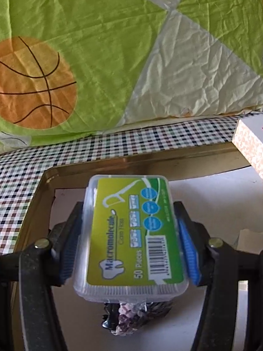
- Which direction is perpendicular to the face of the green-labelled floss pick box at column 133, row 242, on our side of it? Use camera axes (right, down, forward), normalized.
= [-0.01, -0.71, -0.70]
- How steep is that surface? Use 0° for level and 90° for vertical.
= 8°.
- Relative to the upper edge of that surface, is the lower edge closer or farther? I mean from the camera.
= Closer.
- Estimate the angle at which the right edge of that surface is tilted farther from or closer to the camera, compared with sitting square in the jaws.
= 2° closer to the camera.
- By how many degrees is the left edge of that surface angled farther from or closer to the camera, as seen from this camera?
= 0°.
